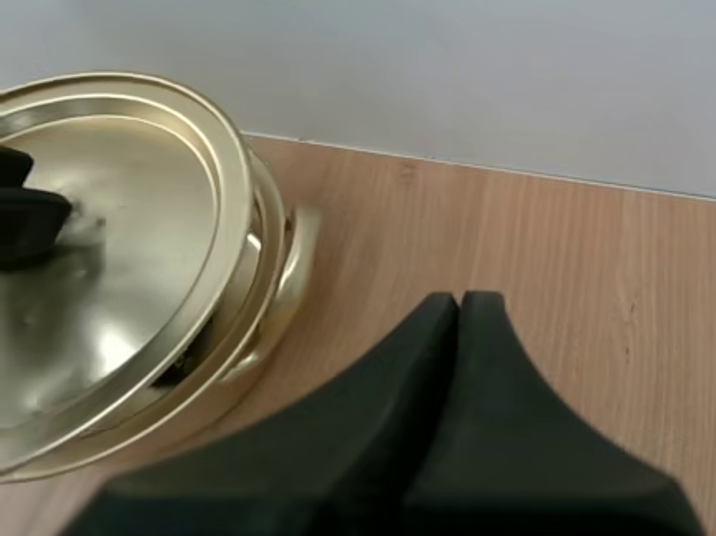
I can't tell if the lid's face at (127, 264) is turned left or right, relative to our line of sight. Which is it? left
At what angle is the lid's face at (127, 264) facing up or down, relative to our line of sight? up by 26°
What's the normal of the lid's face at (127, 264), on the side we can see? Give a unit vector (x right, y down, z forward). (-0.13, -0.39, -0.91)
